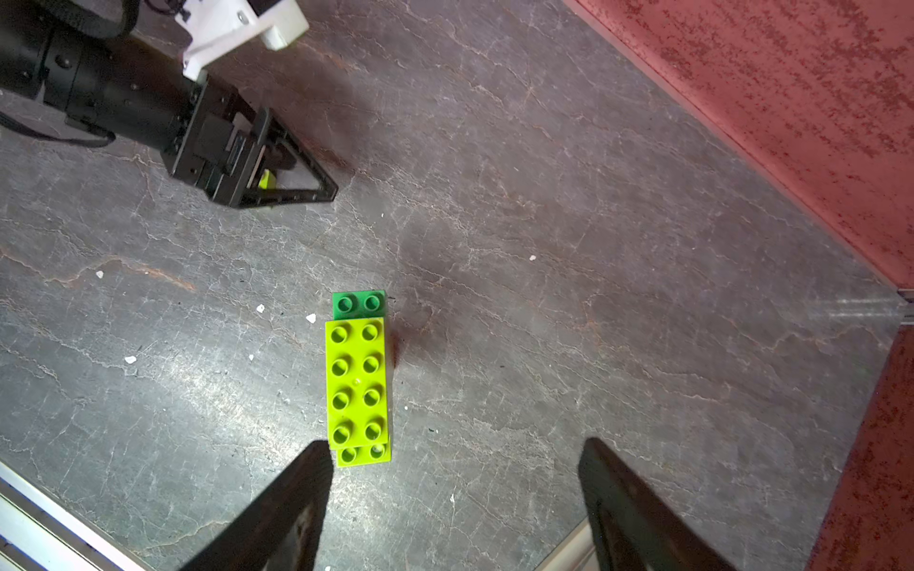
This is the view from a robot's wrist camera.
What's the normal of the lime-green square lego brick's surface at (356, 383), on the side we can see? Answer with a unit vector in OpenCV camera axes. (0.18, -0.08, -0.98)
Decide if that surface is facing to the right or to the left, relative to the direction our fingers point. Right.
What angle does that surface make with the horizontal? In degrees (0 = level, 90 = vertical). 2°.
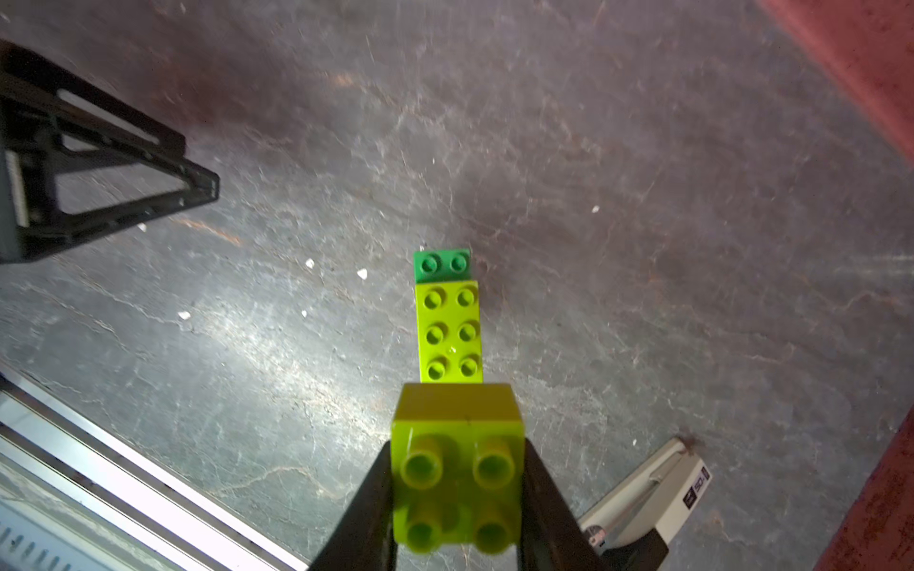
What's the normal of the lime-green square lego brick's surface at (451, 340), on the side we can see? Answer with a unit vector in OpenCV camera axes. (0.11, 0.06, -0.99)
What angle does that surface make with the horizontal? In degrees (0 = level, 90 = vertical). 2°.
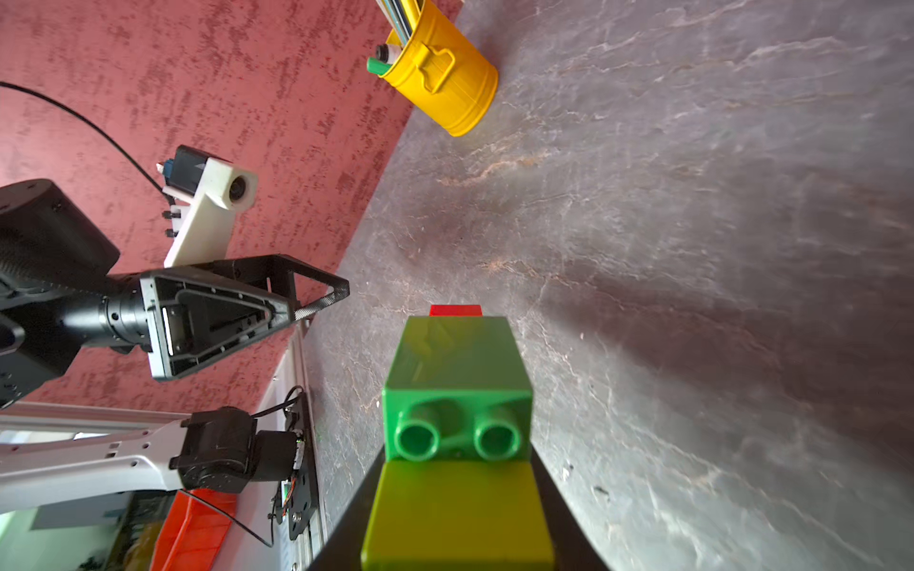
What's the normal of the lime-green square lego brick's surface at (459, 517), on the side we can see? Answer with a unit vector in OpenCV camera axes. (0.02, -0.95, -0.32)
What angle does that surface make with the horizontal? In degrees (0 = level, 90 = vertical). 62°.
